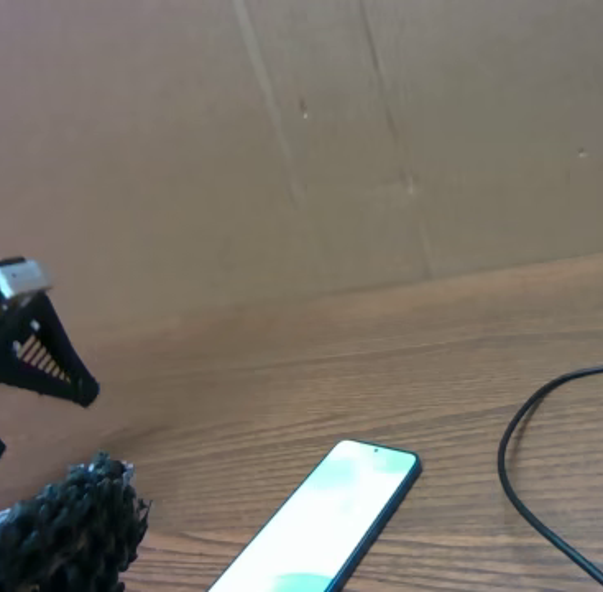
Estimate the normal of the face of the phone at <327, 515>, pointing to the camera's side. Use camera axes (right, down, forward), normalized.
[-0.35, -0.87, -0.34]
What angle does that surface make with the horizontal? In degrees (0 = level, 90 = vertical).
1 degree
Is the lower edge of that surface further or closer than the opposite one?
closer
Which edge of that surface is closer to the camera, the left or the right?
the right edge
